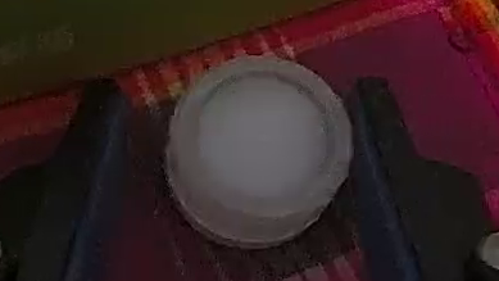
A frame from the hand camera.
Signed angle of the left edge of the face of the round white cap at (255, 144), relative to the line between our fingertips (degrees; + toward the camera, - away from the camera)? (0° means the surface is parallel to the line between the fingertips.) 6
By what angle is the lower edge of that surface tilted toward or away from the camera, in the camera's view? 16° toward.
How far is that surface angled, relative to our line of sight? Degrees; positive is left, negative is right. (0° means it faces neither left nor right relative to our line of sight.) -8
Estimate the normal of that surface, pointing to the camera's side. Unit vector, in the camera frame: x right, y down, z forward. x=0.13, y=-0.29, z=-0.95
